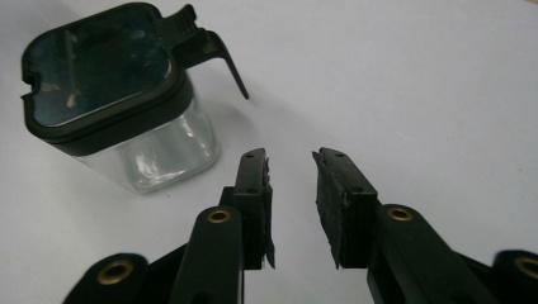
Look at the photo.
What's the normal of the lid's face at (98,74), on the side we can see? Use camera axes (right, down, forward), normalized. (-0.05, -0.43, -0.90)
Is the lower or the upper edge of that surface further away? Upper.
